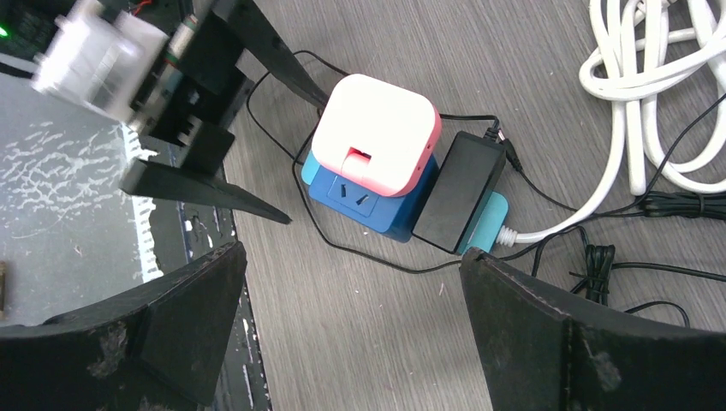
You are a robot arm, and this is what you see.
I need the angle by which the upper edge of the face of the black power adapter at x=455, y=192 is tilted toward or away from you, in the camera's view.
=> Away from me by 9°
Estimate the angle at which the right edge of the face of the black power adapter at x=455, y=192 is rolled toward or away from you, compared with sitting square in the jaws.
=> Toward me by 21°
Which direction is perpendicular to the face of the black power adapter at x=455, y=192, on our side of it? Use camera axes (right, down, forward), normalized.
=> x=-0.34, y=-0.12, z=-0.93
